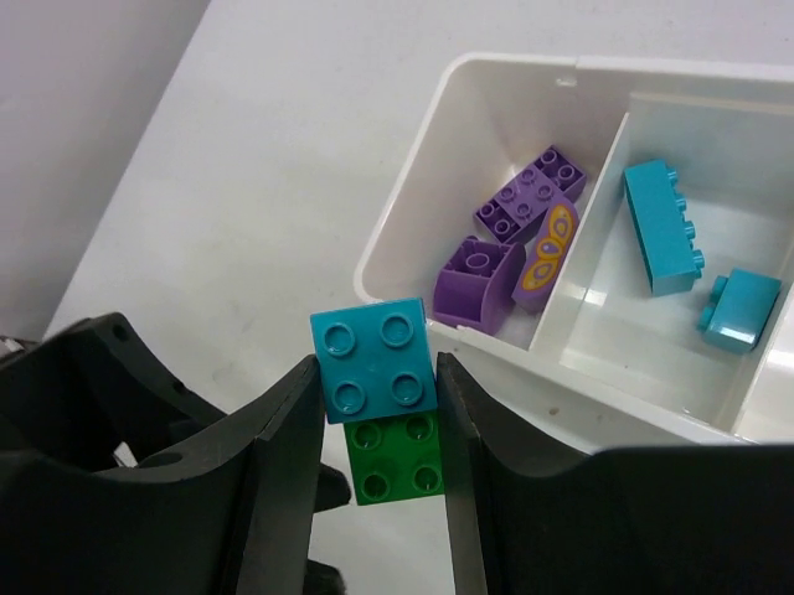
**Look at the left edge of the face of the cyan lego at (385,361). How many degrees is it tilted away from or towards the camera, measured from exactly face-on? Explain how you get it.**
Normal (right, down, forward): [-0.01, 0.03, -1.00]
Result: Away by 2 degrees

